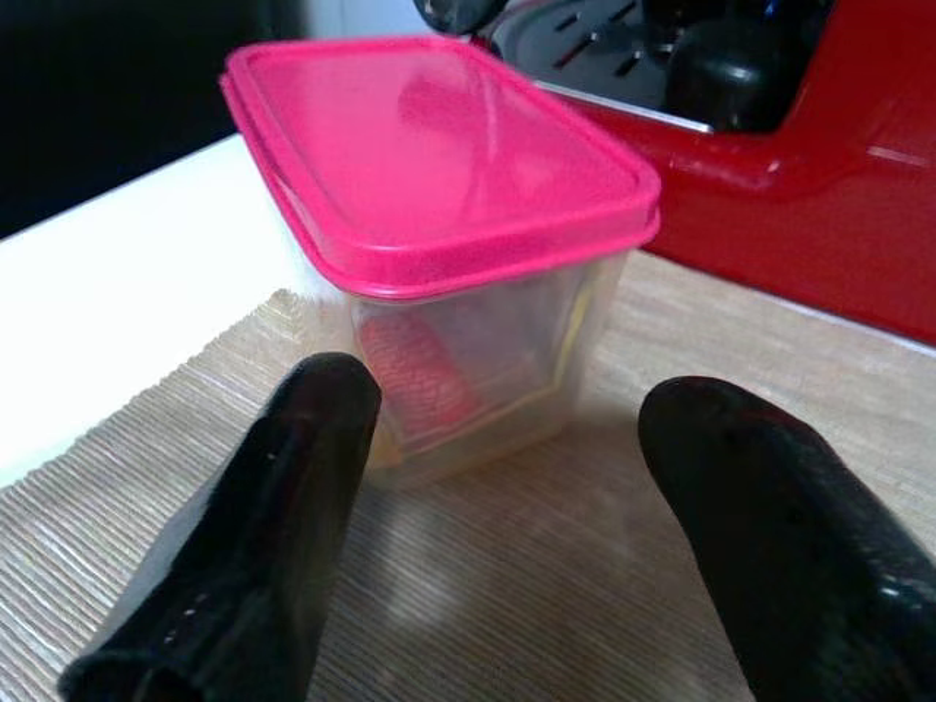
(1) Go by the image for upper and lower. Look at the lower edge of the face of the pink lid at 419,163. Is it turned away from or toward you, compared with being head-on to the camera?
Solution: Toward.
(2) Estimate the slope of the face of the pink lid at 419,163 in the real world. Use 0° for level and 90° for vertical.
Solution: 2 deg.
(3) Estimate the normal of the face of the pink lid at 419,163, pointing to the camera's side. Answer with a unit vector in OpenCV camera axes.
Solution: [0.08, -0.72, -0.69]
